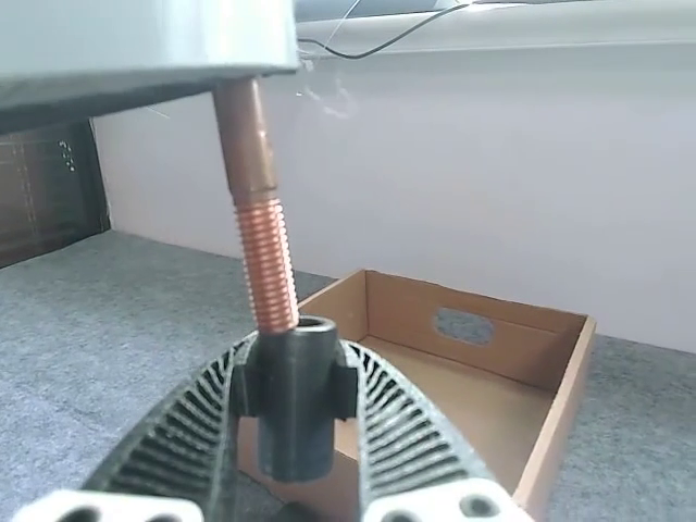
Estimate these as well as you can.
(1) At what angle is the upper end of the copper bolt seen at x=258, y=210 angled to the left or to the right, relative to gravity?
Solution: Left by 5°
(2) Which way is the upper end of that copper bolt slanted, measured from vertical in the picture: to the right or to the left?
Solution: Left
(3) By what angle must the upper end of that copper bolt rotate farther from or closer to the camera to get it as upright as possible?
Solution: Turn it closer to the camera by 10°
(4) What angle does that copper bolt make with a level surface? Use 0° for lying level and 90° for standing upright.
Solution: 79°
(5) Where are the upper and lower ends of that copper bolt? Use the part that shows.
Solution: x=231, y=81 and x=283, y=332
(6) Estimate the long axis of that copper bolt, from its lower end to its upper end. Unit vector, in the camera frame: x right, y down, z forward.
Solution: [-0.17, -0.97, -0.20]
